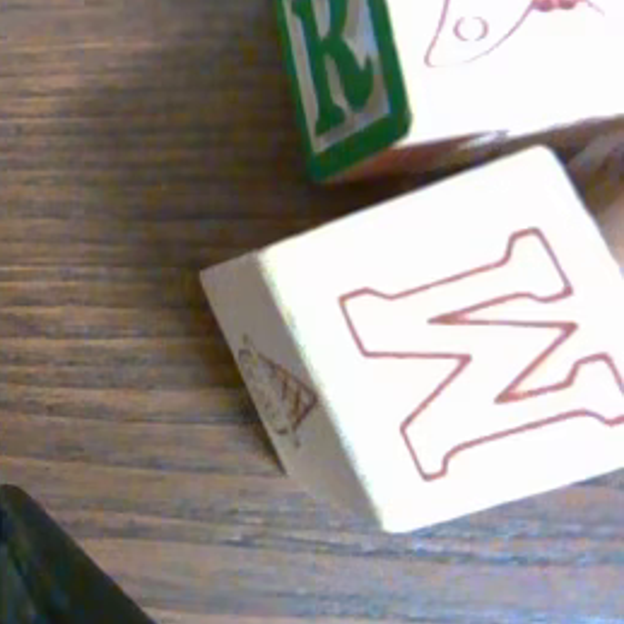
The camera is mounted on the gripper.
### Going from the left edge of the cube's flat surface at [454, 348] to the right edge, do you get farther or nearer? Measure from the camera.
Farther.

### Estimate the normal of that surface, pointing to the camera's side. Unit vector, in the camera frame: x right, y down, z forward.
x=0.32, y=-0.09, z=-0.94

